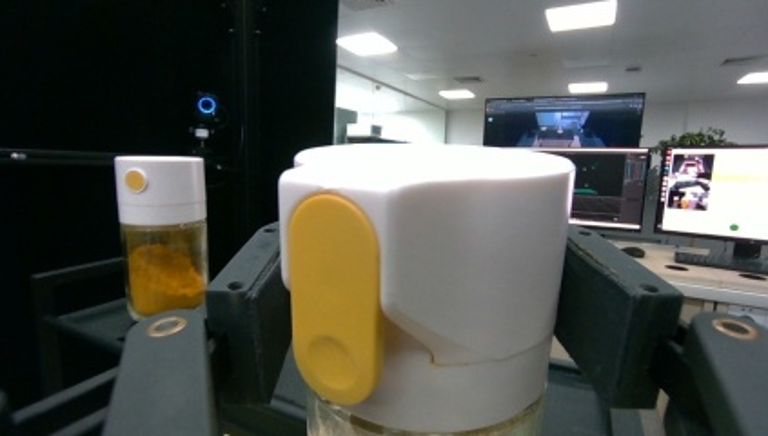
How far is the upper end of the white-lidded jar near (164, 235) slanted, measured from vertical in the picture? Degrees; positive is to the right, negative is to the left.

-3

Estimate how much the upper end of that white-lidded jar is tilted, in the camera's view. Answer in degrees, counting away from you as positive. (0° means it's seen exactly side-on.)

-15

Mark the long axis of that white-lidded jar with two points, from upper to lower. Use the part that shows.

(161, 156) and (168, 314)

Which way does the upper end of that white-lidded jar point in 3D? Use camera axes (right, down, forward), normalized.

(0.07, -0.98, -0.21)

